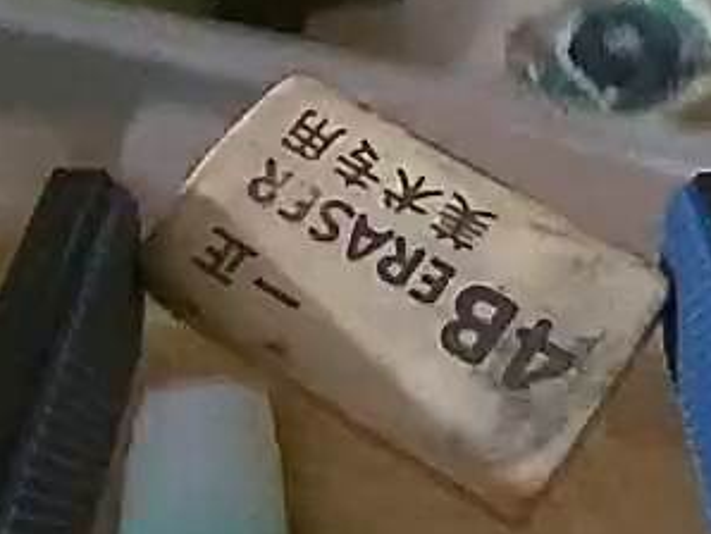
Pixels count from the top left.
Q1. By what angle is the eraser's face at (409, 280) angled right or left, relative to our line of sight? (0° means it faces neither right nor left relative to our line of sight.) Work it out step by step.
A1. Normal (right, down, forward): [-0.04, -0.43, -0.90]
Result: 1 deg left

